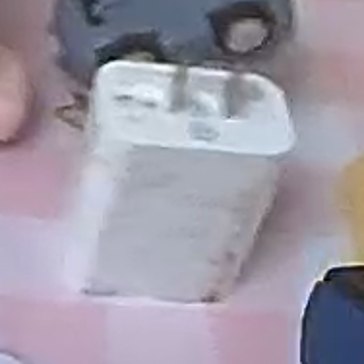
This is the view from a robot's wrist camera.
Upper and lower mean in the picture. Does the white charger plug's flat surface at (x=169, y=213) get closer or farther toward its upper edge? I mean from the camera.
closer
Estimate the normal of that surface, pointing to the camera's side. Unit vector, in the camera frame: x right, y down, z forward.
x=0.09, y=0.68, z=-0.73
